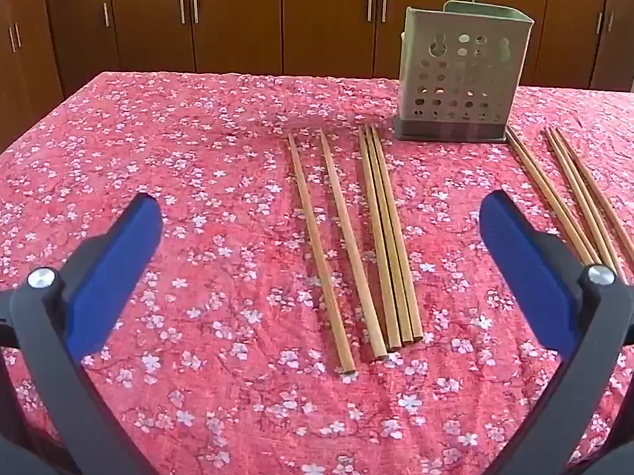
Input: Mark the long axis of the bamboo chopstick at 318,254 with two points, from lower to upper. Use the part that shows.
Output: 349,372 and 290,134
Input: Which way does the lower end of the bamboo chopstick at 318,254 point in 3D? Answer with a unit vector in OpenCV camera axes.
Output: x=0.17, y=0.71, z=-0.68
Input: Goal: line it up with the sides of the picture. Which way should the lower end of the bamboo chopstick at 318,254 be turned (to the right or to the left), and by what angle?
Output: turn it left by 14°
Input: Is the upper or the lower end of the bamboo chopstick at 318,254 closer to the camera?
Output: lower
